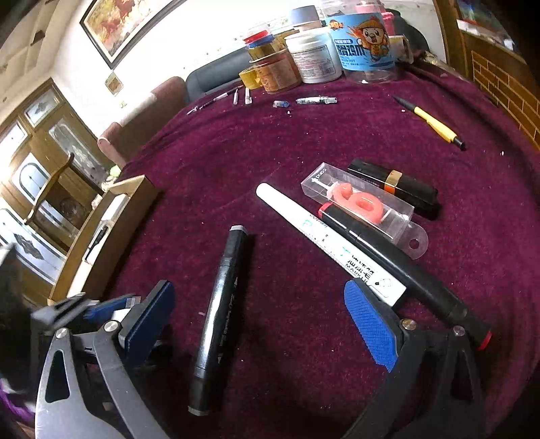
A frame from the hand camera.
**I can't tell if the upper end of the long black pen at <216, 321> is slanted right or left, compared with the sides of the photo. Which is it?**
Right.

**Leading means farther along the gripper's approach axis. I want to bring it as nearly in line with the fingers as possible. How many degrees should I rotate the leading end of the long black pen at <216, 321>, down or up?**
Turn it down by 42°.

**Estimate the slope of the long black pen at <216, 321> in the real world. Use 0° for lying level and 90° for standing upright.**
0°.

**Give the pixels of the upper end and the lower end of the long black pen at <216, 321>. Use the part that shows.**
<240, 225> and <197, 415>

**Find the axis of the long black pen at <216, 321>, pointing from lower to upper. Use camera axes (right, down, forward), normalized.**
x=0.14, y=-0.81, z=0.56

